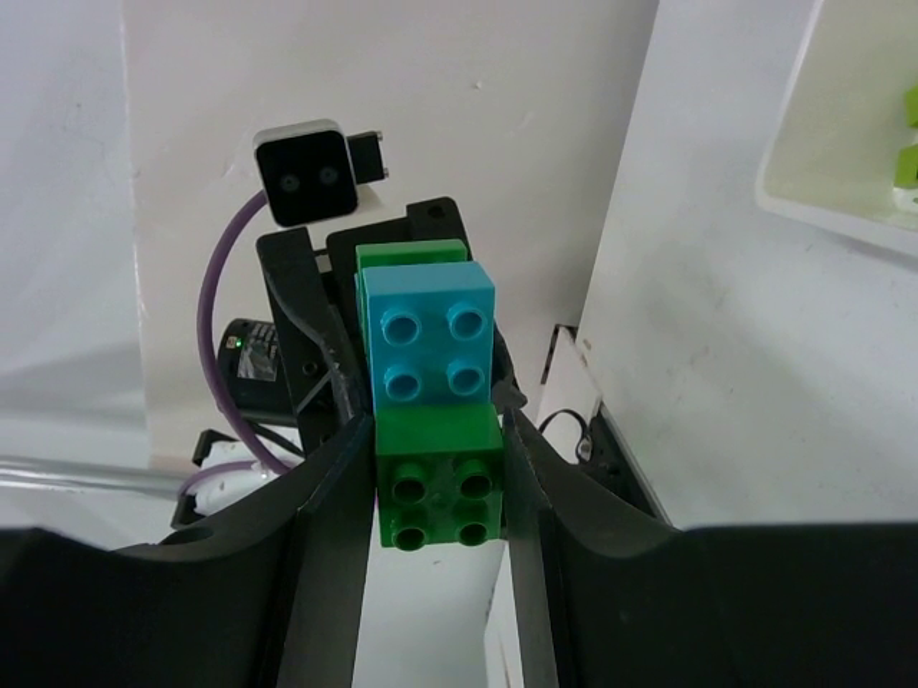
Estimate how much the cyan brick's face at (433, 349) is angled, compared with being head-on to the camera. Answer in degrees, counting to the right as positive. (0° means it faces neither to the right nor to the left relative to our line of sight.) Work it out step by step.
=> Normal (right, down, forward): [0.08, 0.38, -0.92]
Result: 3
